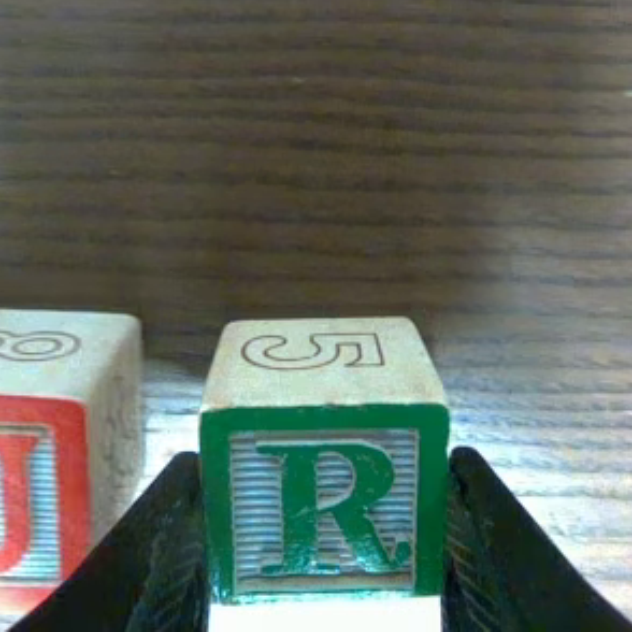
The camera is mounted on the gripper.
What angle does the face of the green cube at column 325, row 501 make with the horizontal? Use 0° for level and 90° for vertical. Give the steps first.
Normal (right, down, forward): [0.02, 0.20, -0.98]
Up: [0.02, 0.33, -0.94]
Result: 8°
